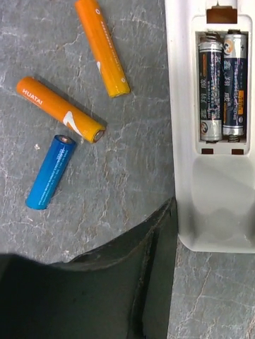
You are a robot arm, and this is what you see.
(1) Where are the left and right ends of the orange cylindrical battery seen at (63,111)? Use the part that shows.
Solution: (19,81) and (100,137)
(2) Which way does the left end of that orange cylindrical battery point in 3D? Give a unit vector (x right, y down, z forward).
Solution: x=-0.80, y=-0.58, z=0.16
